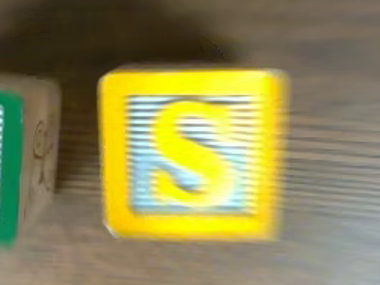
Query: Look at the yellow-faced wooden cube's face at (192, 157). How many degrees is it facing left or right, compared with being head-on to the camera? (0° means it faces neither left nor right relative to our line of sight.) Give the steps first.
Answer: Normal (right, down, forward): x=0.01, y=0.18, z=-0.98
Result: 1 degree right
